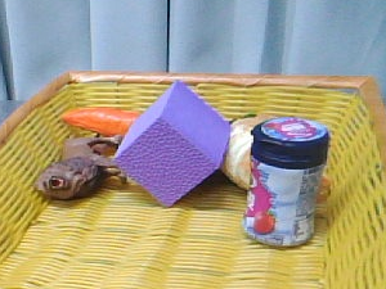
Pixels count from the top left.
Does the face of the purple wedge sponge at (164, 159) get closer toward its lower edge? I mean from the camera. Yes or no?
no
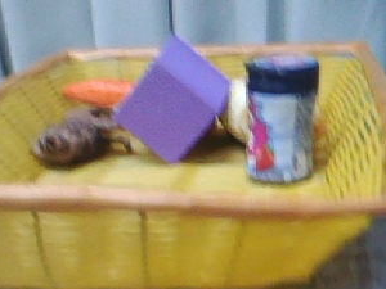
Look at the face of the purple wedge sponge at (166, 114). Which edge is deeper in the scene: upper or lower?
the lower edge
